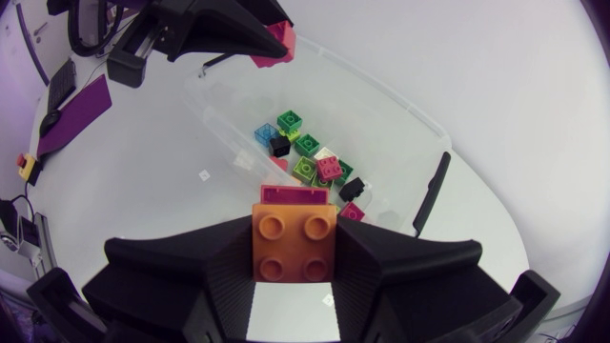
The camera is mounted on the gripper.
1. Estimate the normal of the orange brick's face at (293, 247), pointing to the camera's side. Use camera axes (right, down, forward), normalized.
x=-0.01, y=-0.02, z=-1.00
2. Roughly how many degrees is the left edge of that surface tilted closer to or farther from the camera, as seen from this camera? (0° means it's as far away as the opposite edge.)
4° farther
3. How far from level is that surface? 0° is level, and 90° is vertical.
29°
